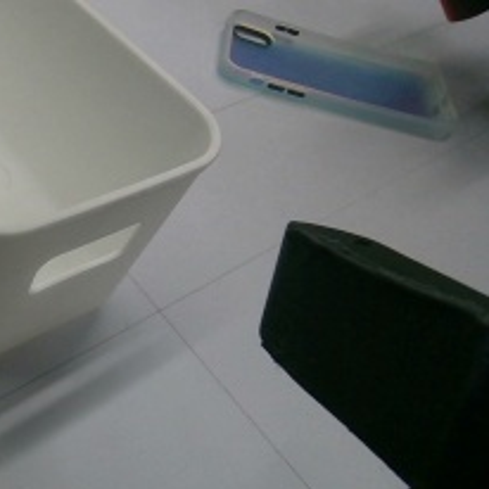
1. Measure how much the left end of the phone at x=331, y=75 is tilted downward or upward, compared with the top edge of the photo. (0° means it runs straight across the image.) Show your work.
Ends: left x=218, y=43; right x=467, y=112
Result: 15 degrees up
